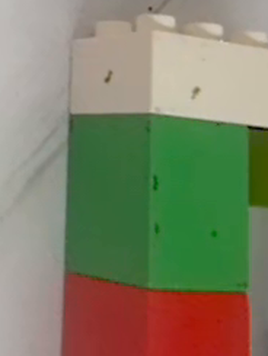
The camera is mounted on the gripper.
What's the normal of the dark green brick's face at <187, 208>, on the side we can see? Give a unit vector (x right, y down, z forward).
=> [0.61, 0.01, -0.79]
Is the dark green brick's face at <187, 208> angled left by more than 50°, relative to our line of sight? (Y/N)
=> N
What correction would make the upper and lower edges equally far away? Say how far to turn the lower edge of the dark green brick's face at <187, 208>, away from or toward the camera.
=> turn it toward the camera by 2°
